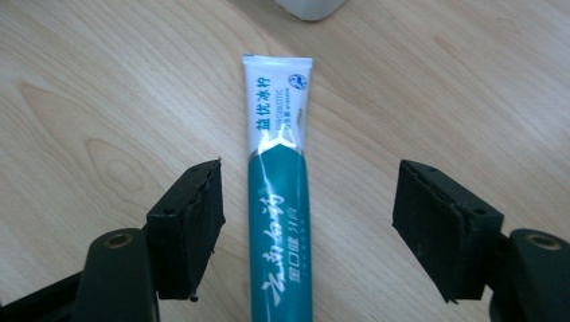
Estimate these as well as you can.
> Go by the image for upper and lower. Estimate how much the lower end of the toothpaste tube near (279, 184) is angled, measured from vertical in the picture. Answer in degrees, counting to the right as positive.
1
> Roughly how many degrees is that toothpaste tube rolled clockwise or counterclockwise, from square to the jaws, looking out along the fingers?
CCW by 2 degrees
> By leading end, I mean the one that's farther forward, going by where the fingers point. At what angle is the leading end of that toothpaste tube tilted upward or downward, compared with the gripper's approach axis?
up by 52 degrees
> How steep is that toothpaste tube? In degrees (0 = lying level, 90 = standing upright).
5 degrees
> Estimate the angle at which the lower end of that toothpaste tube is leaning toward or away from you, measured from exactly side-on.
toward by 19 degrees
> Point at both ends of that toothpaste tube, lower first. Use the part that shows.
(281, 321) and (277, 55)
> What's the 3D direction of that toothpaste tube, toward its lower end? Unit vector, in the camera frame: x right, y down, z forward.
(0.02, 0.94, -0.35)
